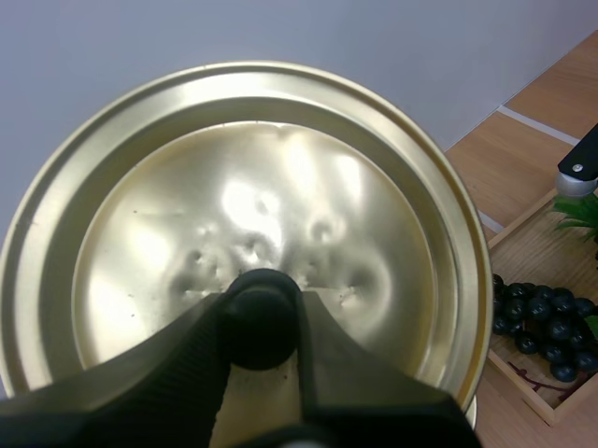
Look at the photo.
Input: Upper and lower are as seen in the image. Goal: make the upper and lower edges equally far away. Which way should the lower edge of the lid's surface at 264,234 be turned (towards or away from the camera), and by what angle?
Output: Turn it 4 deg away from the camera
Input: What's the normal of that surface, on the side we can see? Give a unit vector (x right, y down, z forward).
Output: x=0.04, y=-0.09, z=-1.00
